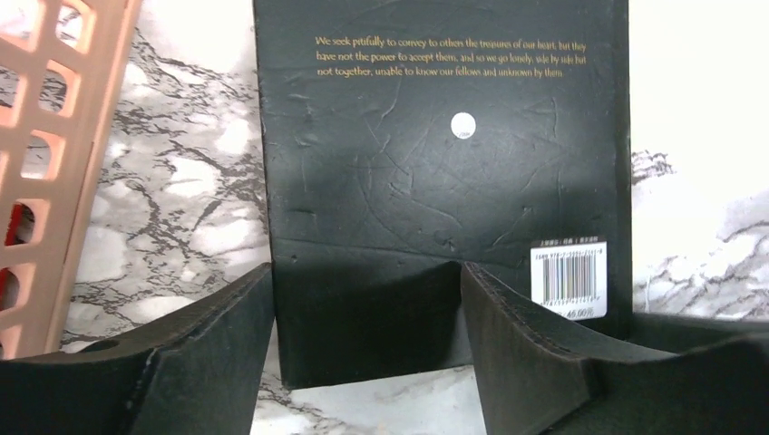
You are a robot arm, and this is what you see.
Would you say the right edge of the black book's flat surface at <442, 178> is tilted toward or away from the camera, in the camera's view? Away
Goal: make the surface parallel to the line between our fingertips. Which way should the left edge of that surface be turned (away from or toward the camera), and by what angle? Turn it away from the camera by 10°
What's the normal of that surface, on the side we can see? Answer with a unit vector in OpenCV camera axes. [0.17, 0.02, -0.99]
